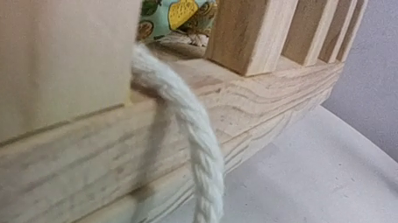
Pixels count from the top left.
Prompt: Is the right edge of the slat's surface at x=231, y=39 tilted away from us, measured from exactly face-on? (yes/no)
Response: no

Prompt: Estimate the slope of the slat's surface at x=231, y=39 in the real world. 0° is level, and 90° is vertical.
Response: 89 degrees

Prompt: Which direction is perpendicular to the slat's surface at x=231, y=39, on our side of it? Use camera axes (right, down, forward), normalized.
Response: x=-0.52, y=0.24, z=-0.82

